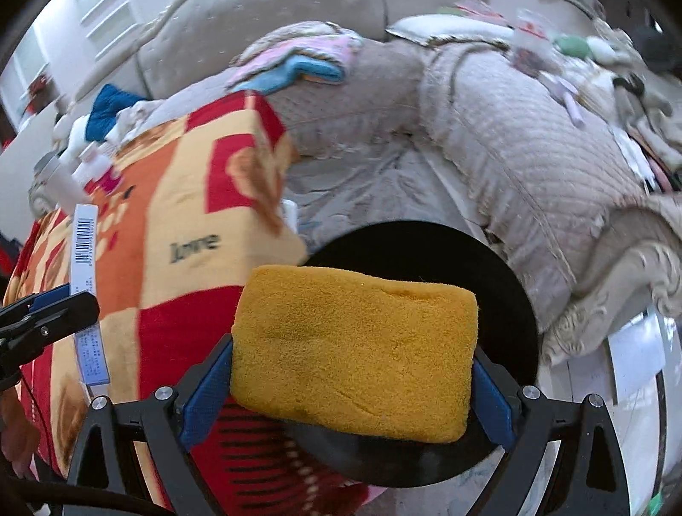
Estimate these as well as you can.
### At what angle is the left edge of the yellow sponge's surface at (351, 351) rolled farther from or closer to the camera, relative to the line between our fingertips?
Farther by 7°

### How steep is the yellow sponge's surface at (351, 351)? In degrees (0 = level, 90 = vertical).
9°

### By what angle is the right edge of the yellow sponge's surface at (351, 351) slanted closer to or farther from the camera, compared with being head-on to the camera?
Closer by 5°

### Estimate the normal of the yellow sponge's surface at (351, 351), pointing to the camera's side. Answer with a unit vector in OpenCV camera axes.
[-0.13, -0.42, -0.90]

